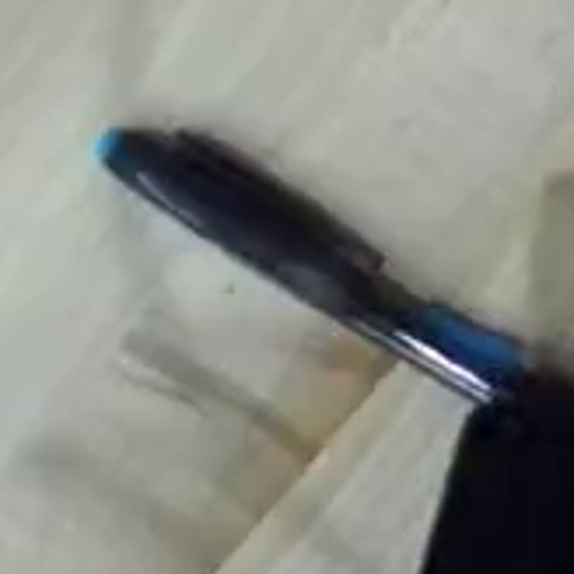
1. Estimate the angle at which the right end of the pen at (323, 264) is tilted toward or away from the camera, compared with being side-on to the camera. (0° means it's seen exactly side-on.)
2° toward
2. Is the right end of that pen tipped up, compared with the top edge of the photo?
Nope
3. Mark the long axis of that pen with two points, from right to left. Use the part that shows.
(510, 392) and (115, 122)
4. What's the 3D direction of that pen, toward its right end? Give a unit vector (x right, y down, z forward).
(0.81, 0.59, -0.05)
